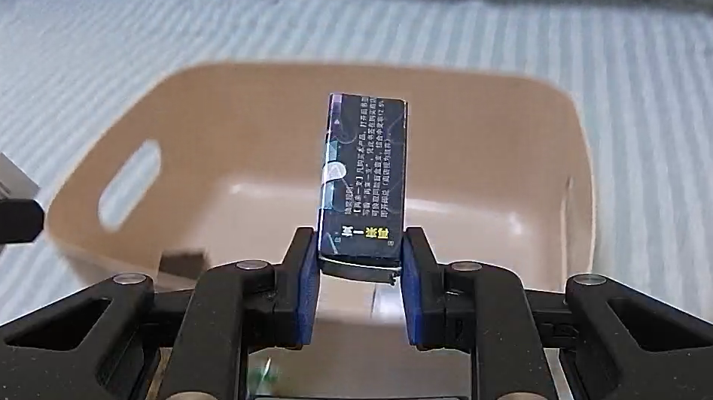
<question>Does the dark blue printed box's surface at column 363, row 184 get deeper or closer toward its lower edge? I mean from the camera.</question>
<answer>closer</answer>
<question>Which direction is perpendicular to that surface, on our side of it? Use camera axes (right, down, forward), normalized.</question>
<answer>x=0.02, y=-0.51, z=-0.86</answer>
